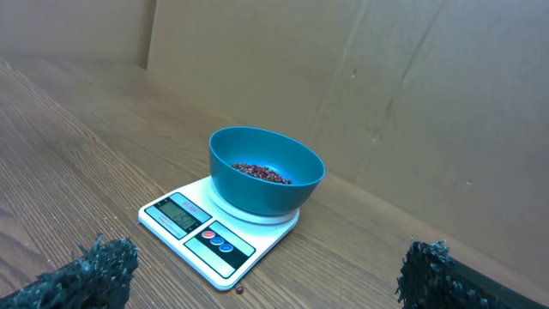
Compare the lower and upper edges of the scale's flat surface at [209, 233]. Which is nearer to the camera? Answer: lower
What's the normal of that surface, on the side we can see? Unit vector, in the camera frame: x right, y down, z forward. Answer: (0.23, -0.84, -0.49)
